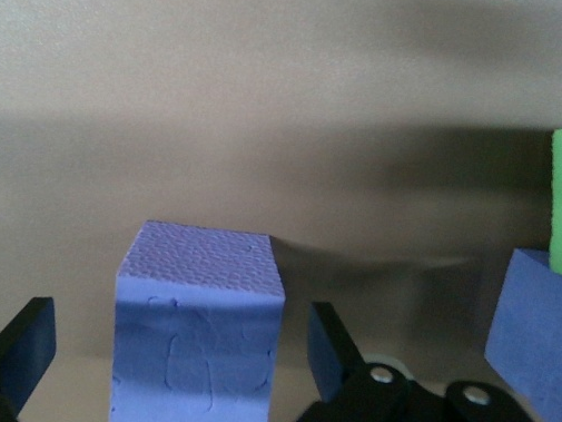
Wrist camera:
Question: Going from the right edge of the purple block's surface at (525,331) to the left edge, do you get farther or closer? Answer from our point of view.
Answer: farther

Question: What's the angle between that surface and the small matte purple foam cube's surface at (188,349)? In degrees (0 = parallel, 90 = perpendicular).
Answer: 88 degrees

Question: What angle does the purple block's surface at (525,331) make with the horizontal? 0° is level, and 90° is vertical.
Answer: 88 degrees

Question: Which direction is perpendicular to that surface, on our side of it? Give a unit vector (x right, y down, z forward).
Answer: (-0.97, -0.10, -0.20)

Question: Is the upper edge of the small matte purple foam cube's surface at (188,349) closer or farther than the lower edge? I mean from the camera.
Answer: closer

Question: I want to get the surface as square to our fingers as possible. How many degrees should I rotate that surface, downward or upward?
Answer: turn it 5 degrees upward

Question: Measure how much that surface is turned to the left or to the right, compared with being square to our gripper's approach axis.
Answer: 2 degrees to the left

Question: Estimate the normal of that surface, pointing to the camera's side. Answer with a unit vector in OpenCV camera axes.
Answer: (0.13, 0.29, -0.95)

